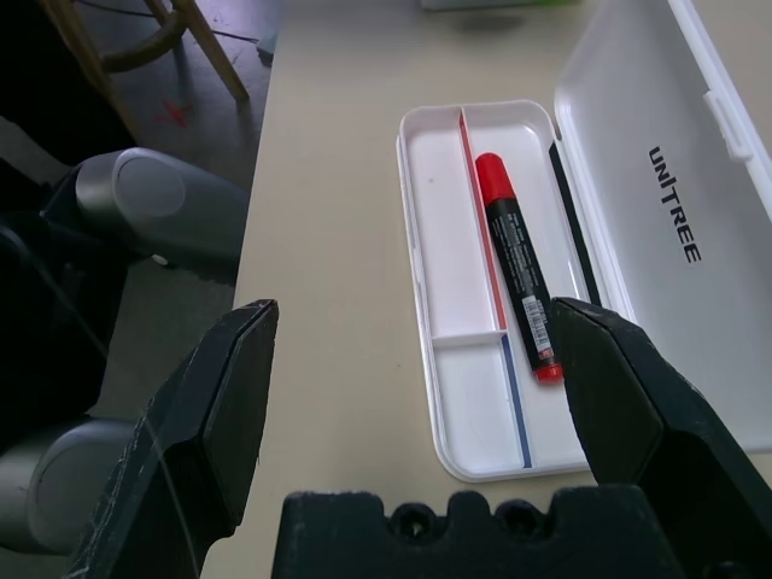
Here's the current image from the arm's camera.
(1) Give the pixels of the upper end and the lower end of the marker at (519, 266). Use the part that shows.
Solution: (489, 152) and (548, 382)
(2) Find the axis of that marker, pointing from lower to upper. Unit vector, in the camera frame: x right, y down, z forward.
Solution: [-0.13, -0.92, 0.37]
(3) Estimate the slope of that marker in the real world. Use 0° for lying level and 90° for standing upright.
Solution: 1°
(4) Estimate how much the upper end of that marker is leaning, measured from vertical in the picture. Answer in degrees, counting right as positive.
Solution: -14
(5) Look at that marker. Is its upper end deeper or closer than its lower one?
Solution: Deeper
